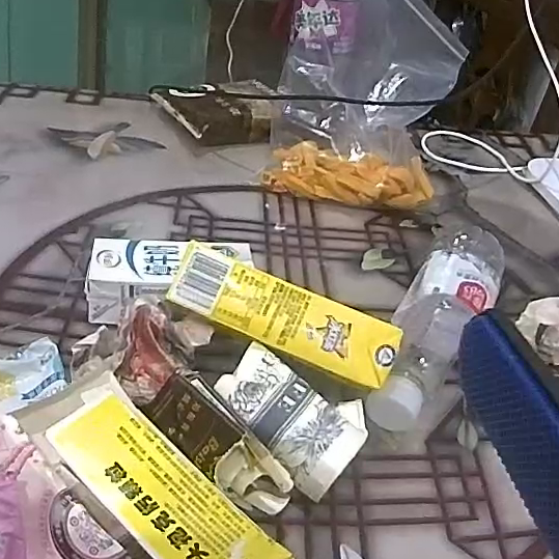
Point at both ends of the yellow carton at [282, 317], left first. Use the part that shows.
[173, 265] and [392, 365]
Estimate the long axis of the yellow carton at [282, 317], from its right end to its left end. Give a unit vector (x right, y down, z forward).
[-0.91, -0.42, -0.02]
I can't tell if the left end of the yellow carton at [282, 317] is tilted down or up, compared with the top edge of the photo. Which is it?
Up
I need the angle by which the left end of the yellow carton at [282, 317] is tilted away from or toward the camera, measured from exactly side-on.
Toward the camera by 3 degrees
